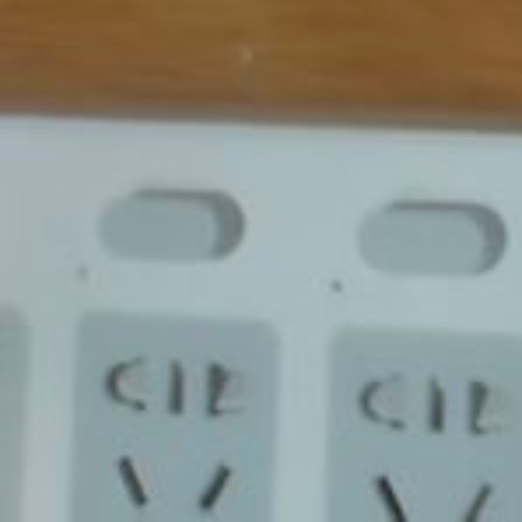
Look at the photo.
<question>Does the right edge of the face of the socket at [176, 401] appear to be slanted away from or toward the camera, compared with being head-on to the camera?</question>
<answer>toward the camera</answer>
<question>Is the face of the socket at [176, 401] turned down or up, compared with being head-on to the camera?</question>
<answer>down</answer>
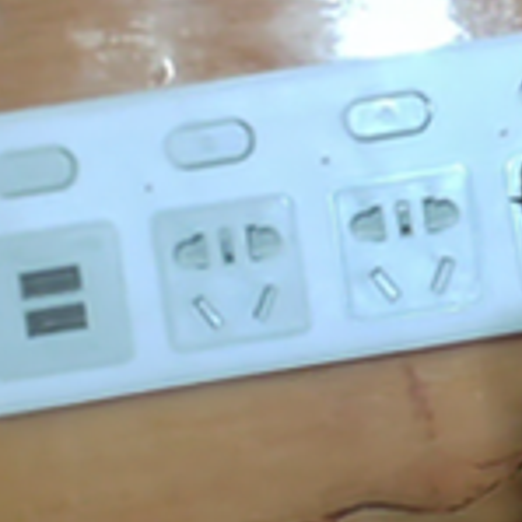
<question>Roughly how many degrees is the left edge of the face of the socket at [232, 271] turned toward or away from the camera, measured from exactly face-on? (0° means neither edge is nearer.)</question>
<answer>away from the camera by 8°</answer>
